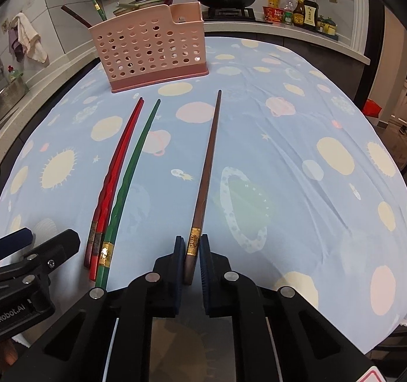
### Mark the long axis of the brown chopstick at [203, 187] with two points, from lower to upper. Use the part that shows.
[185, 285] and [220, 90]

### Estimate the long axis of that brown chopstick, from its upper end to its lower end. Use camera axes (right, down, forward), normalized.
[-0.15, 0.84, -0.51]

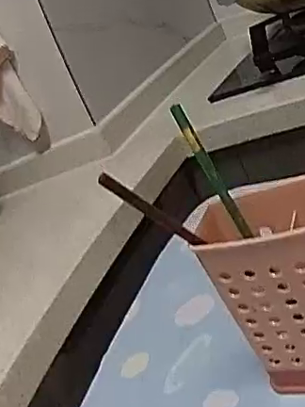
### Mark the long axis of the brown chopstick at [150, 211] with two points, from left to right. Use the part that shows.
[98, 176] and [203, 245]

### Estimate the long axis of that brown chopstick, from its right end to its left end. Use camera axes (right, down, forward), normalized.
[-0.79, -0.51, -0.34]

